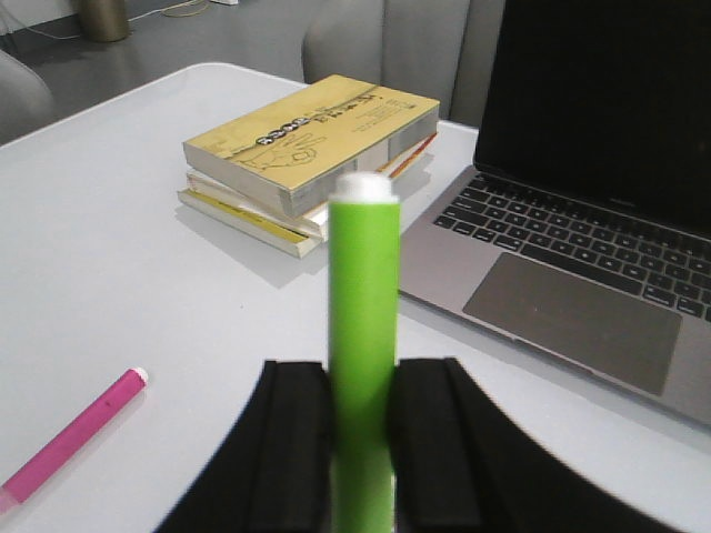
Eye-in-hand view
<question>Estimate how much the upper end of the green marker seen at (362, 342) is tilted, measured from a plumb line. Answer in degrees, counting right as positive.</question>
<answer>2</answer>
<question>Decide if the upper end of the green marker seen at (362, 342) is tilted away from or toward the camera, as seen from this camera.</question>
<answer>Toward.</answer>
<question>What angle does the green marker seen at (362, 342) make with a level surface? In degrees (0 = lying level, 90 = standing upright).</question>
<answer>64°.</answer>
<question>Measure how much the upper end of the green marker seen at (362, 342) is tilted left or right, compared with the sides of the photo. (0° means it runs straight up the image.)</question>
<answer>0°.</answer>
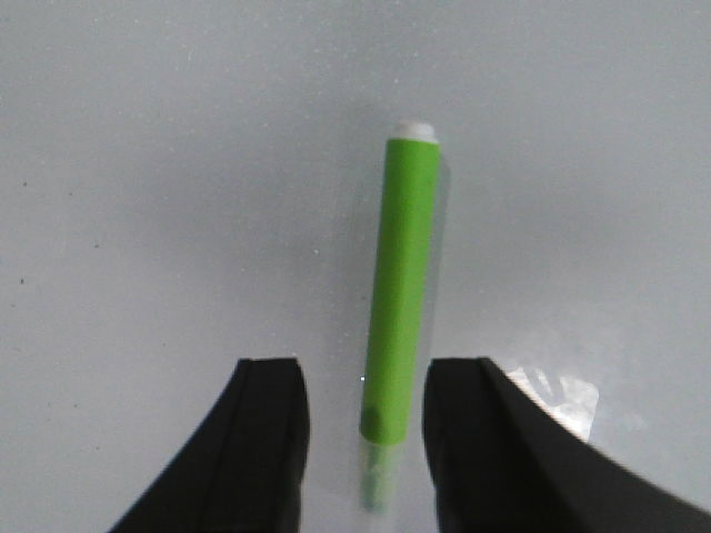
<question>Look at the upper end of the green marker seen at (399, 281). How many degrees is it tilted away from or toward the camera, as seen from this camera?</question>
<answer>12° toward.</answer>
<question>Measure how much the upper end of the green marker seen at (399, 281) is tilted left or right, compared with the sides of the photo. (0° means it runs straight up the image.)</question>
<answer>6° right.</answer>
